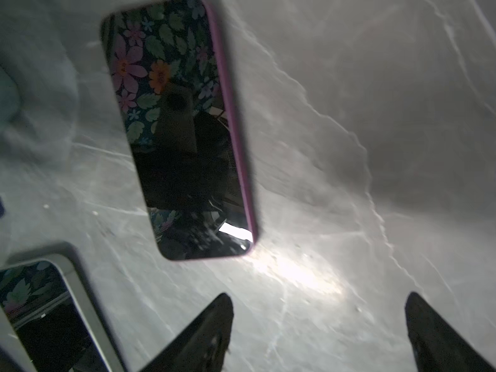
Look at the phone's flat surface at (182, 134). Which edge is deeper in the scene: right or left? Left.
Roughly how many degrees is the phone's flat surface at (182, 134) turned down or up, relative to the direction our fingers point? Up by 15°.
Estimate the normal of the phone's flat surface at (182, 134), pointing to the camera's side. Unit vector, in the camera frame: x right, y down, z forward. (-0.36, 0.21, -0.91)
